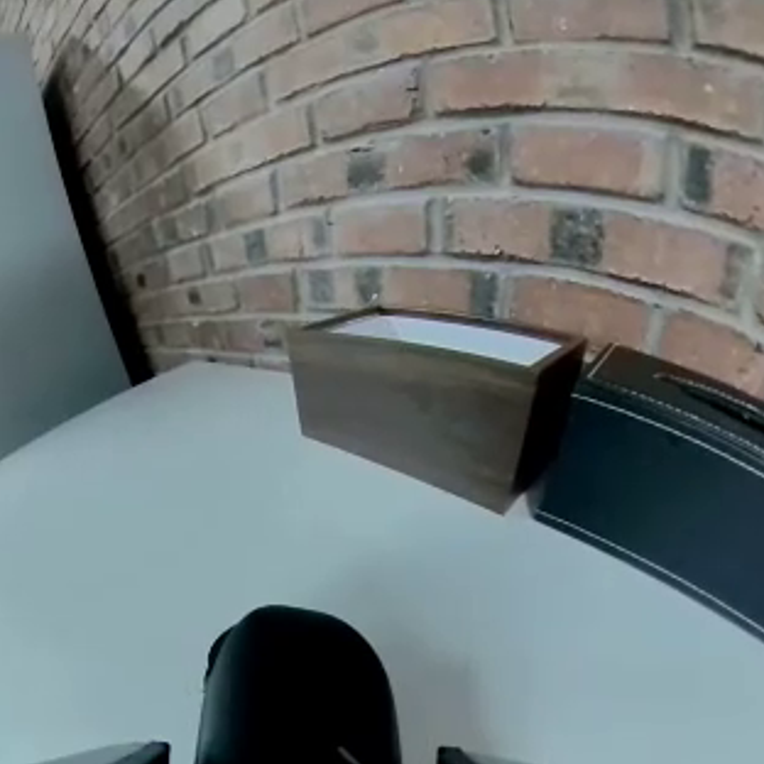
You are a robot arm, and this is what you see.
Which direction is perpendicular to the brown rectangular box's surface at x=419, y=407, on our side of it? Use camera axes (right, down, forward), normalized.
(-0.61, 0.26, -0.75)
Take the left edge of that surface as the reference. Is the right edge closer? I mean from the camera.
yes
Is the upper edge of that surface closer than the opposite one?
yes
